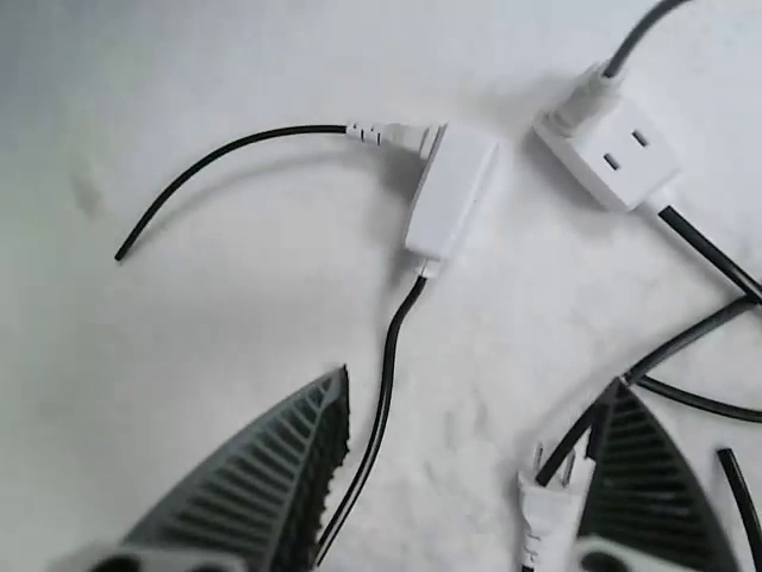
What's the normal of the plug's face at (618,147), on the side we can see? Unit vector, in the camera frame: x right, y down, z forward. (-0.13, 0.23, -0.96)
